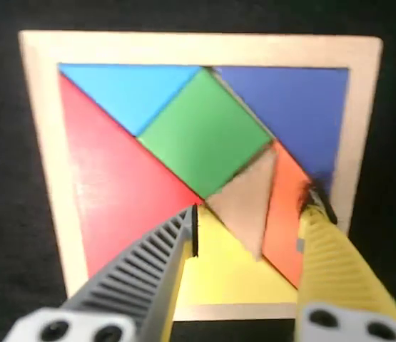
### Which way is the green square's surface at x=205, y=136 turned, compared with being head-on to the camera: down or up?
Down

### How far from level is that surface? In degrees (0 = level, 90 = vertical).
1 deg

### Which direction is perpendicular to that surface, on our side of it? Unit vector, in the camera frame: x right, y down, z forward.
x=-0.03, y=0.34, z=-0.94

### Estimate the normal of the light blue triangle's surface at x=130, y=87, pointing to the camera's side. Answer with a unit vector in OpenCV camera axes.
x=-0.01, y=0.40, z=-0.92

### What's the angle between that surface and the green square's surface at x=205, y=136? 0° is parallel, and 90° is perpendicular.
4 deg

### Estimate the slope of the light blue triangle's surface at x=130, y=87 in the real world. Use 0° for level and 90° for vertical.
3 deg

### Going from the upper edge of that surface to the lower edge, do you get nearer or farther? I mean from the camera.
Farther

